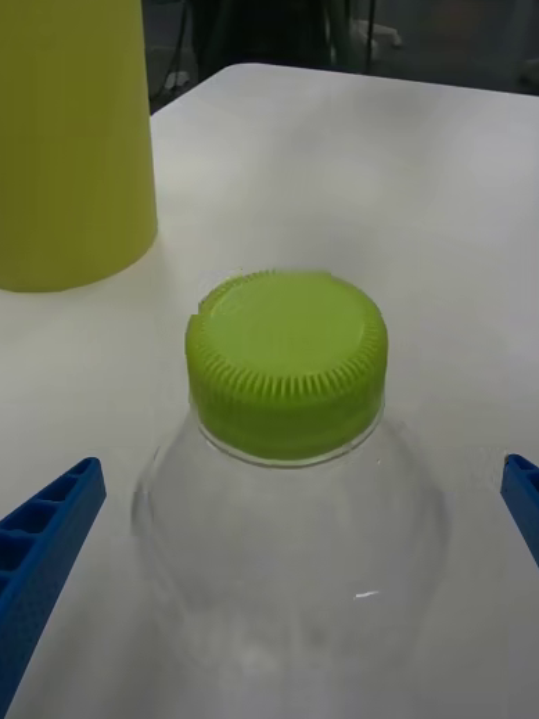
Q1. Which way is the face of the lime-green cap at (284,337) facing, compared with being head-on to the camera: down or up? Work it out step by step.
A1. Normal (right, down, forward): (-0.03, -0.66, -0.75)
Result: up

